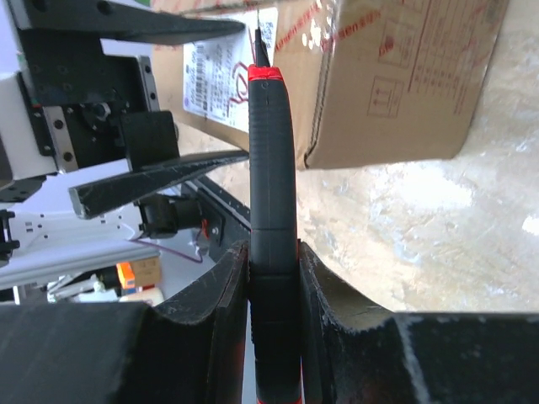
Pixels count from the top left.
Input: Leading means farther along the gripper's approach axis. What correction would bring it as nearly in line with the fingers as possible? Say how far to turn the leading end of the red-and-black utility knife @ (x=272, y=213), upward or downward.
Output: turn it 35° down
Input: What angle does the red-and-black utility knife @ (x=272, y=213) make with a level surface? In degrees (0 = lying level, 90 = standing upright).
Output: 9°
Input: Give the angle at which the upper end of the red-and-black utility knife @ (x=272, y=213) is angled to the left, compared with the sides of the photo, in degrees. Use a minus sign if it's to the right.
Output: 1
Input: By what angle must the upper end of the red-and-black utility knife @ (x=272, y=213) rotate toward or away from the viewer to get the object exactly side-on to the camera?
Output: turn it 5° toward the viewer
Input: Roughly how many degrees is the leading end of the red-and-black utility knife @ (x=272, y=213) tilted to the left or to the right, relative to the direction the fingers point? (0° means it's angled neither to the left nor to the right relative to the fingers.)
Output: 2° left
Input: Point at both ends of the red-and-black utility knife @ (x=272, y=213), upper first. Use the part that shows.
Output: (x=267, y=27) and (x=277, y=403)
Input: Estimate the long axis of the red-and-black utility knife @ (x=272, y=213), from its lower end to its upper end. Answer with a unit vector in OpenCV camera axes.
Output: [-0.02, -1.00, 0.10]
